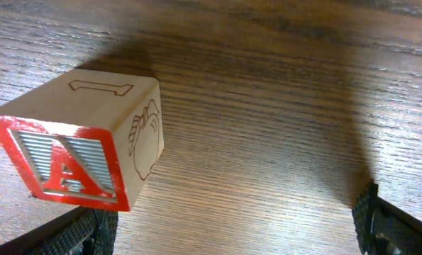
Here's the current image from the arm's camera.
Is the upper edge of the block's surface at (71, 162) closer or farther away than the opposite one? closer
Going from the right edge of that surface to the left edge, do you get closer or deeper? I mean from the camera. deeper
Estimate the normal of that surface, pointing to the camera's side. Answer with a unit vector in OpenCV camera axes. [-0.17, 0.50, -0.85]
